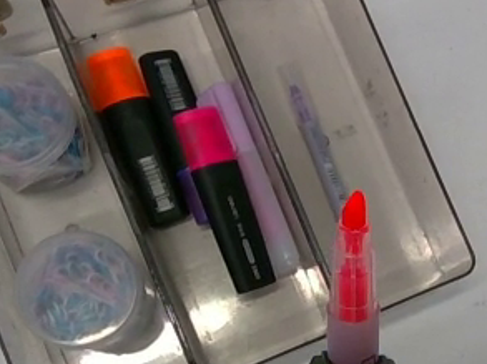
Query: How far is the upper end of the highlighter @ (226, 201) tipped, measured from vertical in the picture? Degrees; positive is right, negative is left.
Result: -20
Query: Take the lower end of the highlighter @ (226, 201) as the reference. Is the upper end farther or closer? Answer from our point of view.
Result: farther
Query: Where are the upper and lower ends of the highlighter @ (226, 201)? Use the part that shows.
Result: (193, 109) and (257, 288)
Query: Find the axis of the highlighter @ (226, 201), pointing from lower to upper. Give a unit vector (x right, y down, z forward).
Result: (-0.32, -0.93, 0.17)
